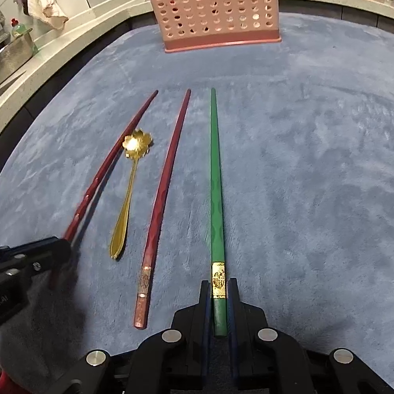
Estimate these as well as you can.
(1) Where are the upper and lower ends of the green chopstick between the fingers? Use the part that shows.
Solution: (213,88) and (220,336)
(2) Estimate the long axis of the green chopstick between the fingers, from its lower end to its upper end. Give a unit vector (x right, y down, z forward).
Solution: (0.02, -0.78, 0.63)
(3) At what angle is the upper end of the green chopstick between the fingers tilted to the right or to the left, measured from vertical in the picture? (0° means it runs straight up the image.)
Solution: left by 2 degrees
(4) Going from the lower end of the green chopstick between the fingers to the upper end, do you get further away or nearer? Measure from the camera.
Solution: further away
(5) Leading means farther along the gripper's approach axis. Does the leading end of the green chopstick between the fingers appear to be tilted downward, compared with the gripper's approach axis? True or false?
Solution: false
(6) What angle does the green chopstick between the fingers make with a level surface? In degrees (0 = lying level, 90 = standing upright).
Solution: 5 degrees
